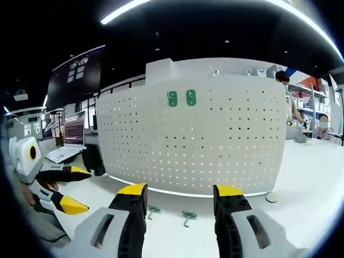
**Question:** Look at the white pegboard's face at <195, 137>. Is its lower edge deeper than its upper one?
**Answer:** Yes.

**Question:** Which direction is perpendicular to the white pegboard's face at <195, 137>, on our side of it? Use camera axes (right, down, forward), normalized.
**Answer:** x=-0.32, y=0.13, z=-0.94

